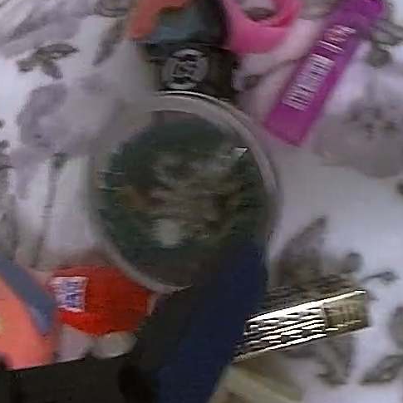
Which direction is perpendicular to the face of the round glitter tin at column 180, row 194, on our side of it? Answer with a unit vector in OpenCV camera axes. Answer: x=-0.26, y=0.11, z=-0.96
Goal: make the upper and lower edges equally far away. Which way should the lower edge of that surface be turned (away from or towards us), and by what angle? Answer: Turn it towards us by 6 degrees.
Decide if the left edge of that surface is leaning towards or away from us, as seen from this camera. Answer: Away from us.
